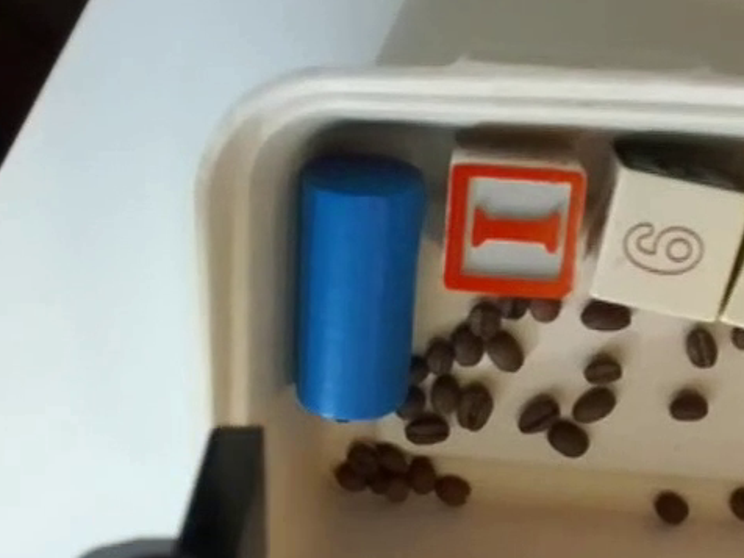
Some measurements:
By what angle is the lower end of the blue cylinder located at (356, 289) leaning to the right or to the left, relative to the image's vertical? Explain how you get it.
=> Ends: lower (346, 420); upper (367, 156)
Result: Left by 5°.
